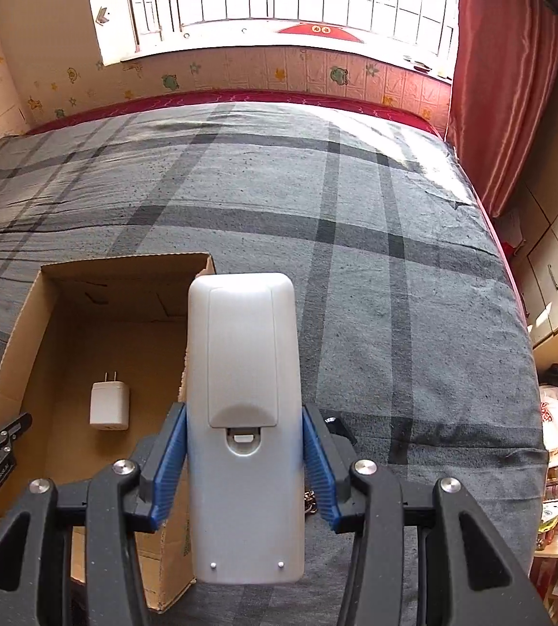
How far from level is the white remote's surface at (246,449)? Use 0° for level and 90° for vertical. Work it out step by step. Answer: Normal (right, down, forward): x=0.10, y=-0.32, z=-0.94
Up: x=0.03, y=-0.53, z=-0.85
Result: 14°
